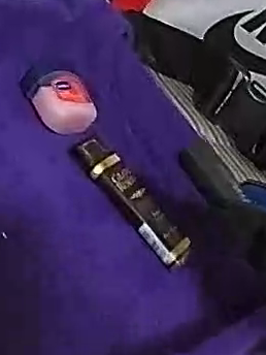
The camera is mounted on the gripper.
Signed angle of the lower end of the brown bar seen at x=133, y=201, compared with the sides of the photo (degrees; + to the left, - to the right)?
-40
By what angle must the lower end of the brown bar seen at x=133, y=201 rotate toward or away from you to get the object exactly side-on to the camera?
turn it away from me by 5°
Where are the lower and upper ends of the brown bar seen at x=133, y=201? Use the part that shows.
x=184, y=264 and x=80, y=140
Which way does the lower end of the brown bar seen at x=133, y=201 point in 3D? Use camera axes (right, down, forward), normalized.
[0.67, 0.73, -0.12]
